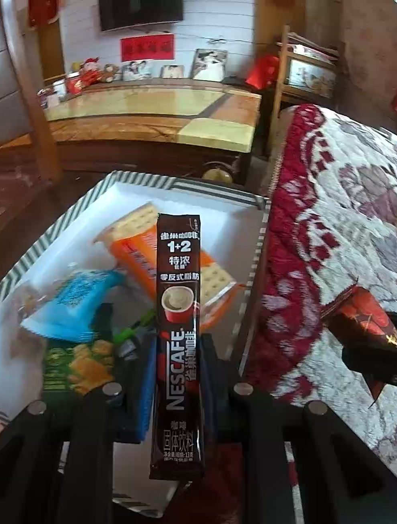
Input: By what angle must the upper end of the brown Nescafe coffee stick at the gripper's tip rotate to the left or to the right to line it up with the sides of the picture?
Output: 0°
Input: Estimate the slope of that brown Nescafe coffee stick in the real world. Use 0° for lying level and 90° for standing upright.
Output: 8°
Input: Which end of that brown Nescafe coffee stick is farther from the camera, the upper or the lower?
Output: upper
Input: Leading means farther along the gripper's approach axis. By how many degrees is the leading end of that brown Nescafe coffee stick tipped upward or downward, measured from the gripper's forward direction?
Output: 46° up
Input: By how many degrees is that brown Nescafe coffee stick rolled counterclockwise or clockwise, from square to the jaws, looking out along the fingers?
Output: 0°
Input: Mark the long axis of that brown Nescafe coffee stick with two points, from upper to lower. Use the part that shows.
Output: column 177, row 214 and column 178, row 479
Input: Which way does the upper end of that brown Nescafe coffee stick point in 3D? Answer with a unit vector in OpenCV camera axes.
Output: (-0.05, -0.85, 0.53)
